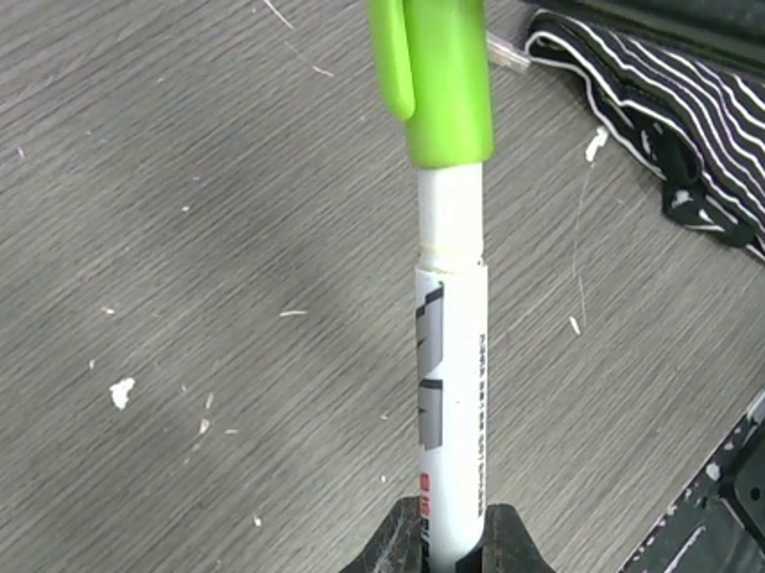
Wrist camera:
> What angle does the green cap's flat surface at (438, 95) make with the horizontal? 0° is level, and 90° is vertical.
37°
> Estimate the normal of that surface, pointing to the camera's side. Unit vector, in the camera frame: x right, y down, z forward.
(-0.07, 0.26, -0.96)
